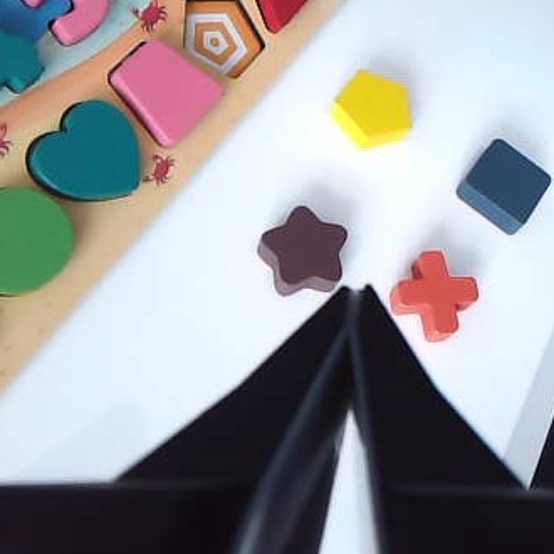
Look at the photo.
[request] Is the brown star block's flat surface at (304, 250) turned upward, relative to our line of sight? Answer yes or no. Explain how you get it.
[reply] Normal (right, down, forward): [0.24, -0.42, -0.87]
Result: Yes
